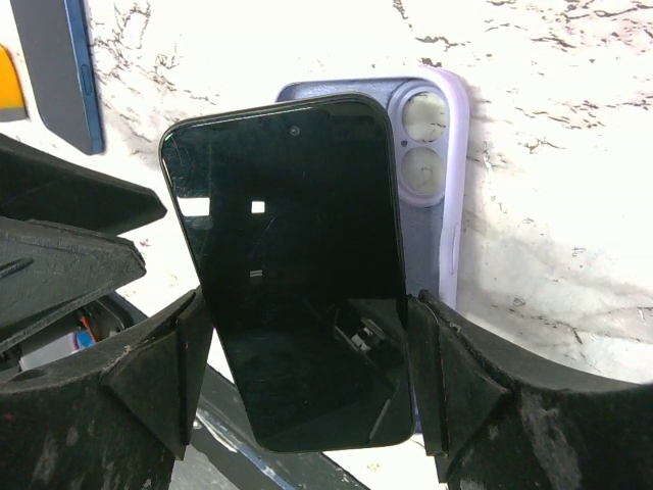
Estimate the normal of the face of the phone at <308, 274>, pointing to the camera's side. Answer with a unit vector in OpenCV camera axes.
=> (-0.05, 0.38, -0.92)
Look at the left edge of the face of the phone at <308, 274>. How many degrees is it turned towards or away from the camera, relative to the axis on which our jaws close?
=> away from the camera by 2°
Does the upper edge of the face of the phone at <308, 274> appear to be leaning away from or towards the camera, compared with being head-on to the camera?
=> towards the camera
